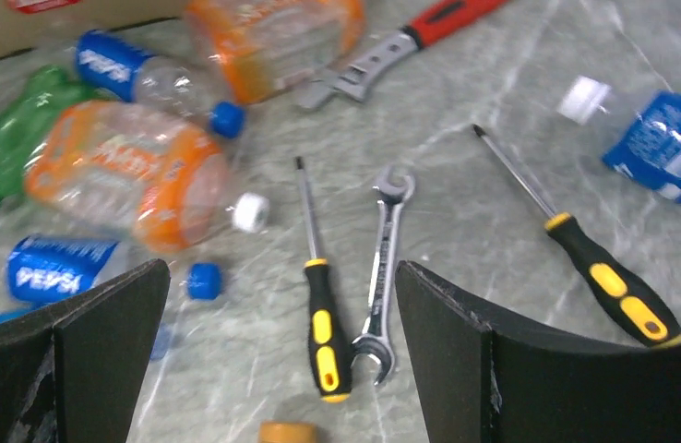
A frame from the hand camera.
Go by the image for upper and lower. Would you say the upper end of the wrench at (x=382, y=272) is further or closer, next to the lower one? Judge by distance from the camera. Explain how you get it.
Ends: upper (x=396, y=166); lower (x=368, y=384)
Axis, lower to upper (right, down, forward): (0.15, -0.95, 0.28)
Result: Further
